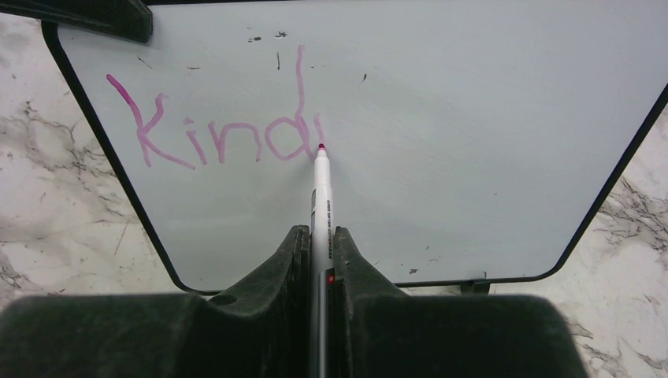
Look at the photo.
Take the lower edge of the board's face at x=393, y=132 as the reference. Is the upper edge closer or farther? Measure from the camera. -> closer
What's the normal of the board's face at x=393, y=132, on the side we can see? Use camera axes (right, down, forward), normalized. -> x=0.03, y=0.62, z=-0.78
